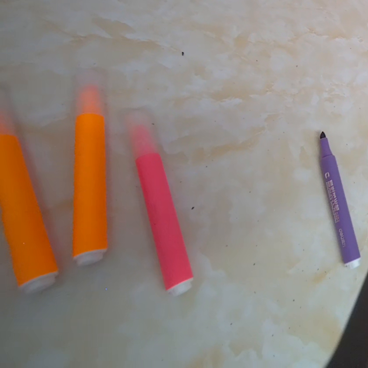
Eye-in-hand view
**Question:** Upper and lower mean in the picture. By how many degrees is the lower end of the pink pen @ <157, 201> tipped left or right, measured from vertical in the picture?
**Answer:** right by 14°

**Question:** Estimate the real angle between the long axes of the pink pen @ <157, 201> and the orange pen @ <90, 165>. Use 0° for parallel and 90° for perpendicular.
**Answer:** 8°

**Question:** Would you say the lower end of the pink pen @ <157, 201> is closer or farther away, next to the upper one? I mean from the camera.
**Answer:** closer

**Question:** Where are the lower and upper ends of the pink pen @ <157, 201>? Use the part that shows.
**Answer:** <181, 293> and <135, 110>

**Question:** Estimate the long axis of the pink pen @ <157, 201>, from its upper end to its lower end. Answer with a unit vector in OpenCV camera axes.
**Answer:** (0.27, 0.90, -0.34)

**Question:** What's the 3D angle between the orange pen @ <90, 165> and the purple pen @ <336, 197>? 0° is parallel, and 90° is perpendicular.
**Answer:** 2°

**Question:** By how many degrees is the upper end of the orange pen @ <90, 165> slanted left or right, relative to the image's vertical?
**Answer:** right by 1°

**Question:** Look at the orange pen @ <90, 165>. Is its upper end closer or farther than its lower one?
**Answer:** farther

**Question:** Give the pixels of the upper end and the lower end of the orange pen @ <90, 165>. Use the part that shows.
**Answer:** <91, 71> and <89, 264>

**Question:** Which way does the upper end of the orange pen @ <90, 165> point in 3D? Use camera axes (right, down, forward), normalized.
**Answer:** (-0.14, -0.94, 0.32)

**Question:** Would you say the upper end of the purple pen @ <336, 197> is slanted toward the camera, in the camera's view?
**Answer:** no

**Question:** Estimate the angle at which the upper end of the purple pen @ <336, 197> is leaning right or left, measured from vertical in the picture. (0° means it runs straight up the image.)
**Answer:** left by 14°

